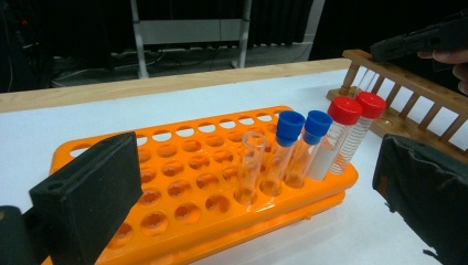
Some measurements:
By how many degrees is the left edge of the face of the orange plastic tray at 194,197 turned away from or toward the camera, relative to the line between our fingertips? 7 degrees toward.
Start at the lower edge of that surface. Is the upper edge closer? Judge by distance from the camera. No.
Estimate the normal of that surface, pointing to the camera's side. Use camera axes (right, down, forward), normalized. (0.11, -0.77, -0.63)
